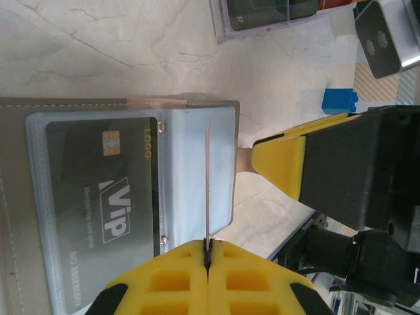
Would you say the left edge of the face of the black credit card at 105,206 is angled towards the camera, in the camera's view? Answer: Yes
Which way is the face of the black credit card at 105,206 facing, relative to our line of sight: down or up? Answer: Down
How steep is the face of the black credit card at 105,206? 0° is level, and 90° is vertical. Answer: 3°
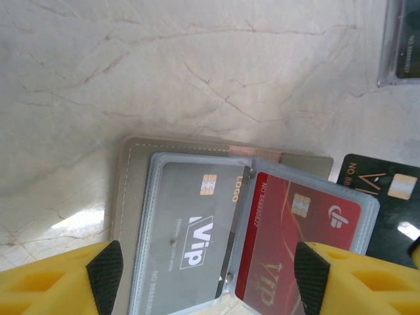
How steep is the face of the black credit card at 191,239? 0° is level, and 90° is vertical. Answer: 5°
